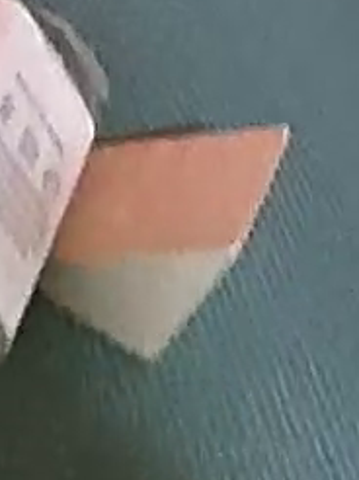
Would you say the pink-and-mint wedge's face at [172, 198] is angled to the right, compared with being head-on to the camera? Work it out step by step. Normal (right, down, forward): [-0.28, -0.74, -0.61]
Result: No
